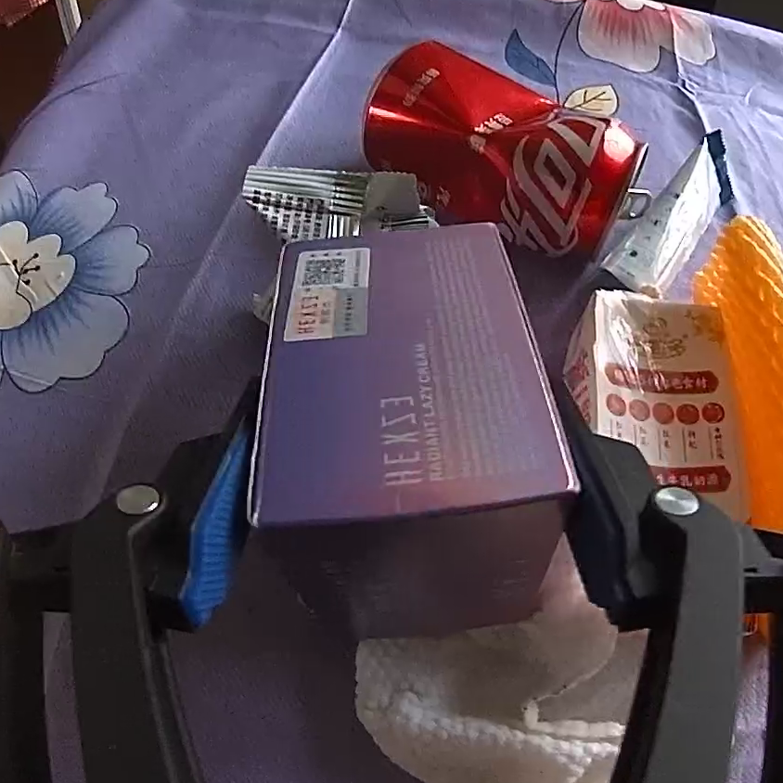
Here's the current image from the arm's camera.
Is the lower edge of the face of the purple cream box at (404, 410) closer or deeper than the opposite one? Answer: closer
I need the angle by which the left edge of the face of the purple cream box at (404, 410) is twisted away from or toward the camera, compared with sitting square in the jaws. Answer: away from the camera by 4 degrees
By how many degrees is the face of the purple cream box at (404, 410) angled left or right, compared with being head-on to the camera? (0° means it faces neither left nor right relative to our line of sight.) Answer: left by 4 degrees
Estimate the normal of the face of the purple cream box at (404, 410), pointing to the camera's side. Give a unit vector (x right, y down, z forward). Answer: [-0.08, -0.62, -0.78]
